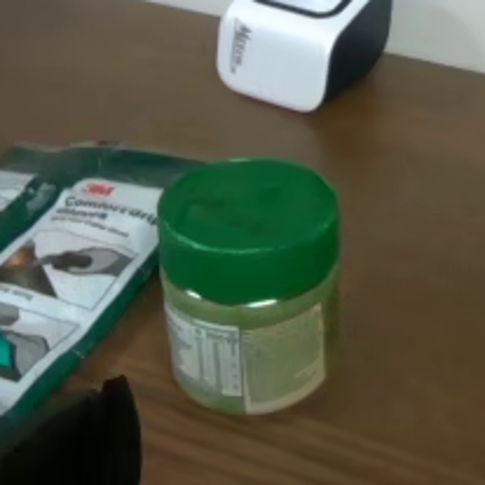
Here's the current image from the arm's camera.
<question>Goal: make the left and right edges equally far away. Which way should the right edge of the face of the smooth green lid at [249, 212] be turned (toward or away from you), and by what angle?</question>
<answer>Turn it away from me by 4°.</answer>
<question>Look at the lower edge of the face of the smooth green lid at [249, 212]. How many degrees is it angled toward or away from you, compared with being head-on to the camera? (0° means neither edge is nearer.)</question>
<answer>Toward me by 53°.</answer>
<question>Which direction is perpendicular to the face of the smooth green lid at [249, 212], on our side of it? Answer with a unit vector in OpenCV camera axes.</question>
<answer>x=-0.05, y=-0.78, z=-0.63</answer>
